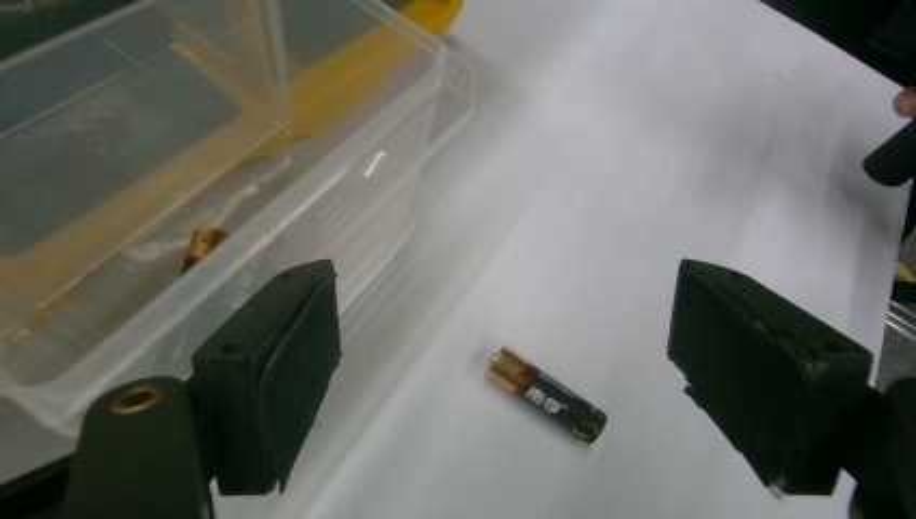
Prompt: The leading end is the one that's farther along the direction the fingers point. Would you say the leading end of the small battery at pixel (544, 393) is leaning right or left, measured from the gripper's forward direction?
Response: Left.

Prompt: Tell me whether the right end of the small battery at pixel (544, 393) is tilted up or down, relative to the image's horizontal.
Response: Down.

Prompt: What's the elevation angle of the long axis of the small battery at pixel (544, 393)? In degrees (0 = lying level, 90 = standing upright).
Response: 5°.

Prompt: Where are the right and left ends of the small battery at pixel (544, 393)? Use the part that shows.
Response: (601, 430) and (491, 358)

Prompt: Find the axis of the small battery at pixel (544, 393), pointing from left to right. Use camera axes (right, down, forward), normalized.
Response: [0.84, 0.52, -0.16]

